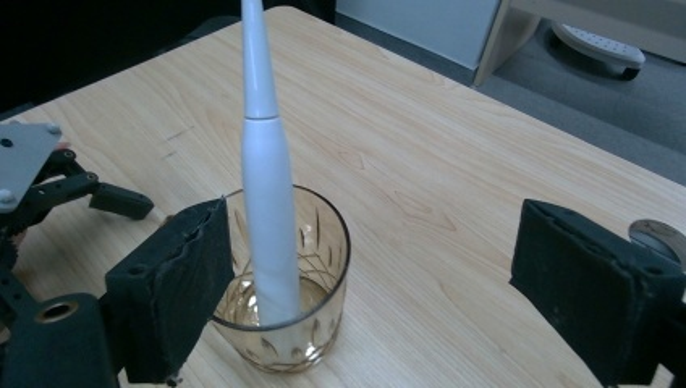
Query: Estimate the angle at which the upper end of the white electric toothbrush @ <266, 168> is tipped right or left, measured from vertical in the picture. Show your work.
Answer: Ends: upper <251, 0>; lower <280, 323>
Result: left by 5 degrees
